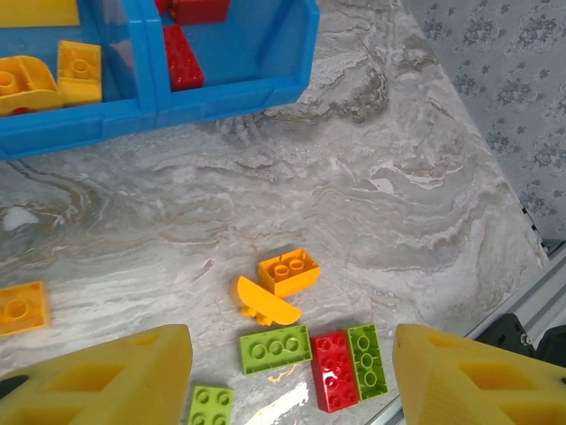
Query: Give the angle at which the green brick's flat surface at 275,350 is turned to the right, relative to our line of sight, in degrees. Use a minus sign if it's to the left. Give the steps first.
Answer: Normal (right, down, forward): (0.38, -0.29, -0.88)
Result: 21
